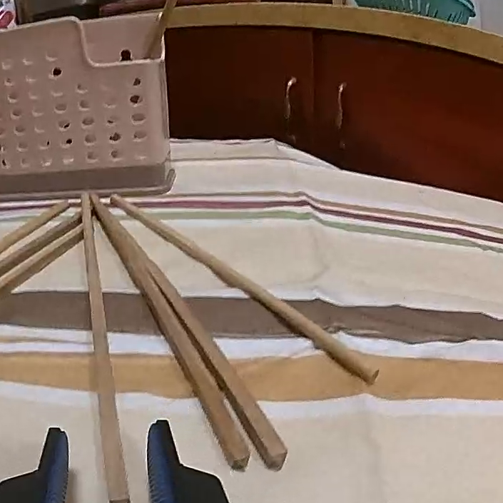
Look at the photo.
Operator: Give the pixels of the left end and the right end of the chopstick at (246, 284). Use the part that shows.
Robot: (110, 198) and (375, 379)
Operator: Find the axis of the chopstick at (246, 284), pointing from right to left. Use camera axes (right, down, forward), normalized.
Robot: x=-0.65, y=-0.37, z=0.66
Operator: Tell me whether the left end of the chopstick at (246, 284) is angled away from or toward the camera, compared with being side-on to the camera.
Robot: away
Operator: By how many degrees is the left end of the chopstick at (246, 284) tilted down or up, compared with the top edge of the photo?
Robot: 34 degrees up
